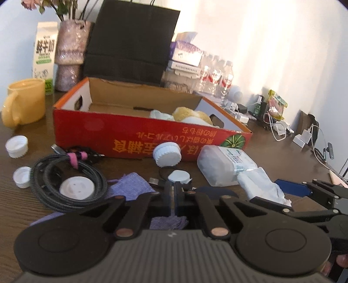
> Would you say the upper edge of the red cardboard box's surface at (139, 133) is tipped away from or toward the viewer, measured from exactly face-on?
toward the viewer
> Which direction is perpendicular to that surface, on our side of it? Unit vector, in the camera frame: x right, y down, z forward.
[0.27, 0.56, -0.79]
